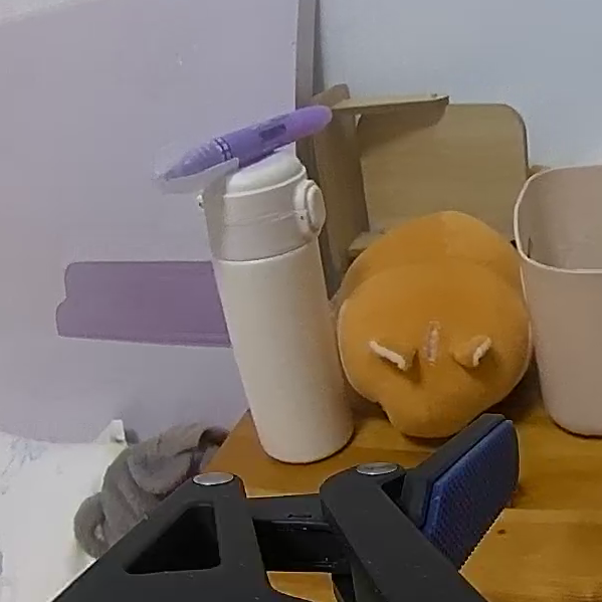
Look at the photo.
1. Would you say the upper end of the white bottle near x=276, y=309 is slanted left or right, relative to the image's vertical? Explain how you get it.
Ends: upper x=251, y=154; lower x=314, y=460
Result: left
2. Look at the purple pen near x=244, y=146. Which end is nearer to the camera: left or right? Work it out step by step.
Ends: right x=331, y=112; left x=159, y=184
Axis, left to right (right, down, forward): (0.63, -0.43, 0.65)
Result: left
